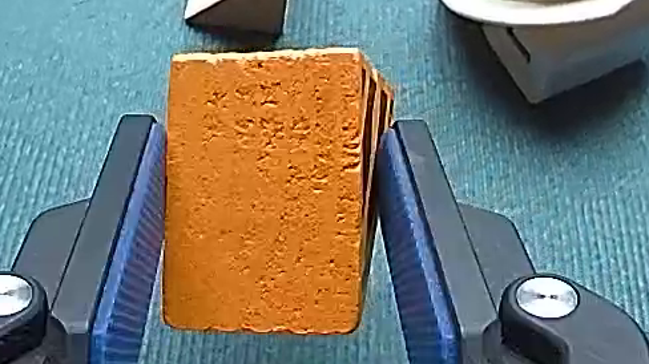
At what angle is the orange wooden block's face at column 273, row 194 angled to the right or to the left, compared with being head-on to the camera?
left by 11 degrees
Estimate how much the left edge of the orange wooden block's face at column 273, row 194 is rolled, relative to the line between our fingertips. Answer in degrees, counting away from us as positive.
12
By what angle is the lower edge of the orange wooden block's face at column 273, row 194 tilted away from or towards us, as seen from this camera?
away by 5 degrees
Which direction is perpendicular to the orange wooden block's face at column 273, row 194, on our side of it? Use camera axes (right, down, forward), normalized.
[-0.13, 0.08, -0.99]
